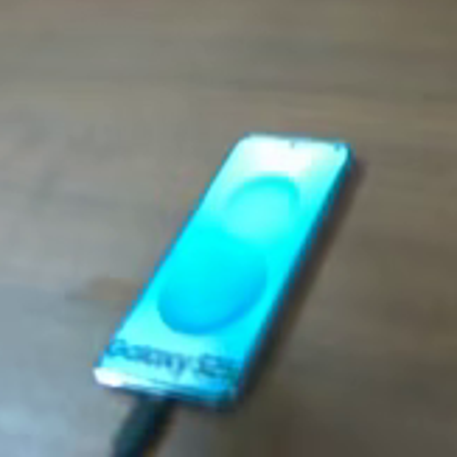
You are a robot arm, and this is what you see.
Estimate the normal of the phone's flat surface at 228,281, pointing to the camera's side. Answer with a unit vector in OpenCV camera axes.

x=-0.31, y=-0.68, z=-0.66

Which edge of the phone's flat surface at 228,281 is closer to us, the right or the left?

right

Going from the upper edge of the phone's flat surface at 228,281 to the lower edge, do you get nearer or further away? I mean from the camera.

nearer

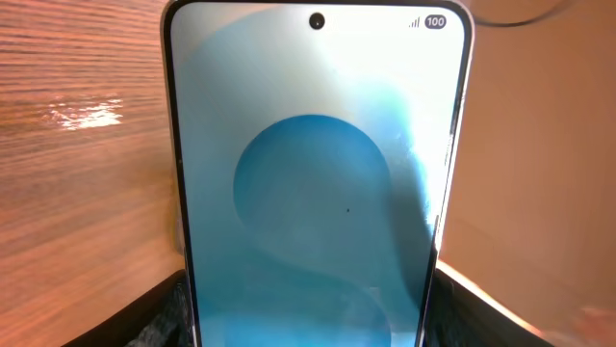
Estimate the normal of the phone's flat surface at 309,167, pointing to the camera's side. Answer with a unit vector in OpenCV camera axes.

x=-0.04, y=0.30, z=-0.95

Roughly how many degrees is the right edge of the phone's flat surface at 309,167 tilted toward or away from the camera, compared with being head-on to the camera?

2 degrees toward

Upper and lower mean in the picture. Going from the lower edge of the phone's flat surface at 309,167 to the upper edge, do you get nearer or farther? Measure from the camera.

nearer

